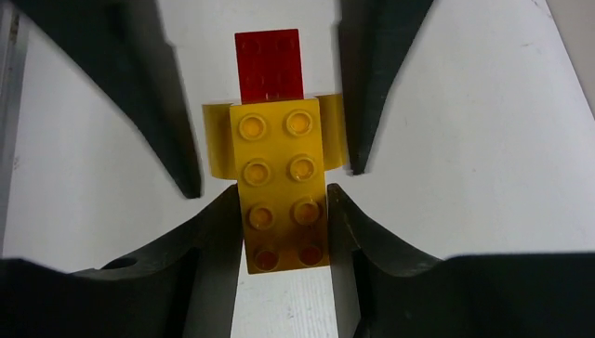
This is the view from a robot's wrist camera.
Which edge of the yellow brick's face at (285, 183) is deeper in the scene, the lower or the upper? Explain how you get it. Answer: Normal (right, down, forward): x=0.07, y=0.18, z=-0.98
Result: lower
